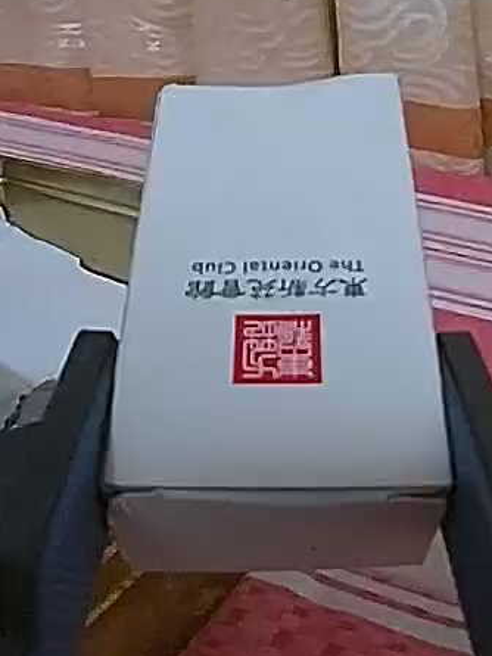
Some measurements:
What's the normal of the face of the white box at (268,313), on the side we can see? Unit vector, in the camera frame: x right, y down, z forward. (-0.06, -0.59, -0.80)
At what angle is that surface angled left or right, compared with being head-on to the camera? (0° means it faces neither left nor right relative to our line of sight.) 3° left
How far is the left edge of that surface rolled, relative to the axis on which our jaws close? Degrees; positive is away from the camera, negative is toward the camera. 3
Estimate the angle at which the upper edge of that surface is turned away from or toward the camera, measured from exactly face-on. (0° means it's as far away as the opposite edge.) 37° away
